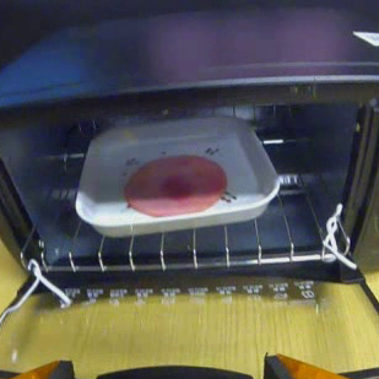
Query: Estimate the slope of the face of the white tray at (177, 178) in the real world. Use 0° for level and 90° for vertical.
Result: 3 deg
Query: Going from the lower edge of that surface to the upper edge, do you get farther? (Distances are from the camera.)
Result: yes
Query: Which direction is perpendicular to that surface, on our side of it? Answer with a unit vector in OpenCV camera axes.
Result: x=-0.13, y=-0.75, z=-0.65
